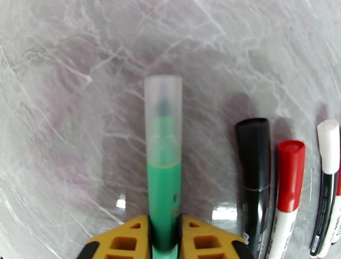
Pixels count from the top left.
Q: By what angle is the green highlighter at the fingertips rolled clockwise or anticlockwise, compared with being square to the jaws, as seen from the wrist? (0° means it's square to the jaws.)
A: 0 deg
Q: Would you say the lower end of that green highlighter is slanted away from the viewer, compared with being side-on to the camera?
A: yes
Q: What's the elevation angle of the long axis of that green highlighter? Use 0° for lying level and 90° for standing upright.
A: 2 deg
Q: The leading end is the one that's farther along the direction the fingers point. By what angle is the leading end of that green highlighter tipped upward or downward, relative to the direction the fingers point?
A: 73 deg upward
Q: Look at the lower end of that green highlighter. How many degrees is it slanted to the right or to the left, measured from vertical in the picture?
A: 0 deg
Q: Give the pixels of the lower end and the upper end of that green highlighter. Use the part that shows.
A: <164, 258> and <164, 75>
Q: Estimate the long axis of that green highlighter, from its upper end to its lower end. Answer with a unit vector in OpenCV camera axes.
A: (-0.01, 0.99, 0.15)
